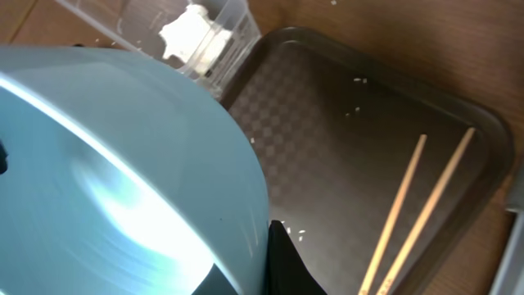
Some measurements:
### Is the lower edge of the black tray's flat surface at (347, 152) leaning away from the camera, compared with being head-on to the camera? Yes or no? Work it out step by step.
Normal (right, down, forward): (-0.33, -0.20, -0.92)
Result: no

